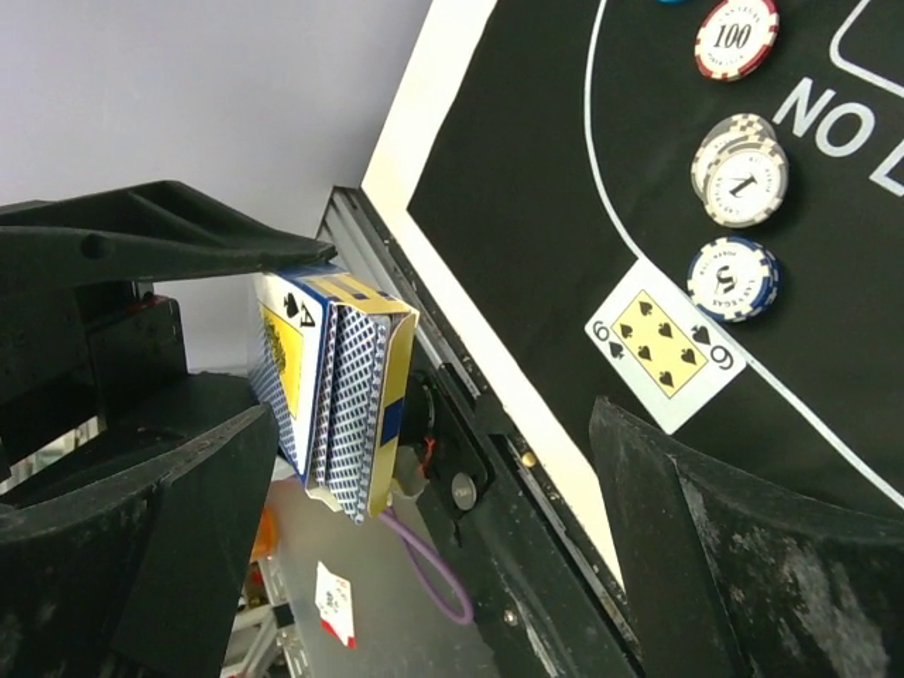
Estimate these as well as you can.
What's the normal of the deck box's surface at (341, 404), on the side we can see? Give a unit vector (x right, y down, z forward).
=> x=-0.69, y=0.09, z=-0.72
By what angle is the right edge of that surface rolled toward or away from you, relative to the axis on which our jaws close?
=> toward by 43 degrees
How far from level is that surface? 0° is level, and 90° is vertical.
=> 10 degrees
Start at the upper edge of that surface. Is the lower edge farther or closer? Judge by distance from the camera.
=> farther
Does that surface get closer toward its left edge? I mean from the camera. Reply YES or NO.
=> NO
